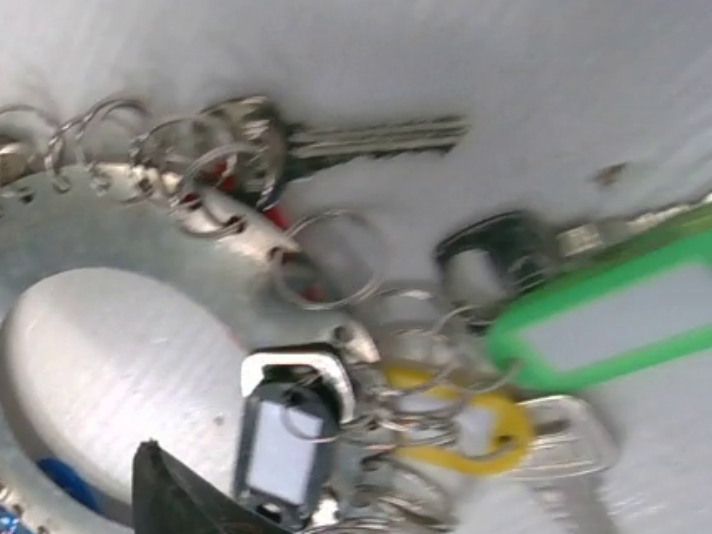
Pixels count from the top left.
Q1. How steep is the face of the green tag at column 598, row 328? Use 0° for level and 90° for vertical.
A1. 11°.

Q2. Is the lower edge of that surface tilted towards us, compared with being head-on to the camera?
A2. No.

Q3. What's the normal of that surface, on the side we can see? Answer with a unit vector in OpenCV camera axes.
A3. x=-0.21, y=0.52, z=-0.83

